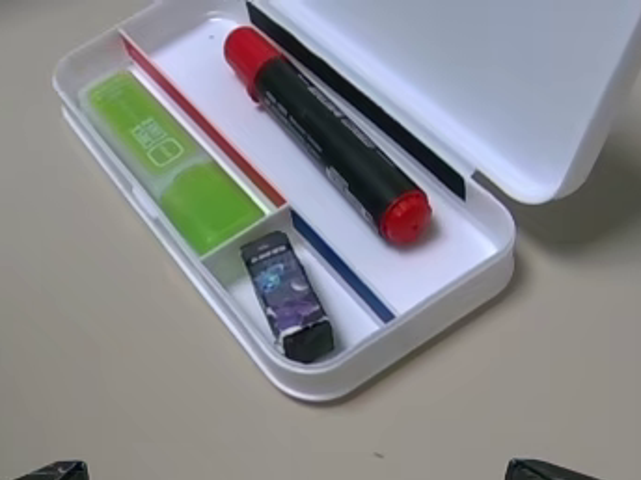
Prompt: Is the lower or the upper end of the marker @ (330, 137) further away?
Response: Upper.

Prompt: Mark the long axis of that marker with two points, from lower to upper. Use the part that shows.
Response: (422, 235) and (231, 33)

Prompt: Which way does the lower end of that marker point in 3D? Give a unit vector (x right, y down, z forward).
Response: x=0.50, y=0.59, z=-0.63

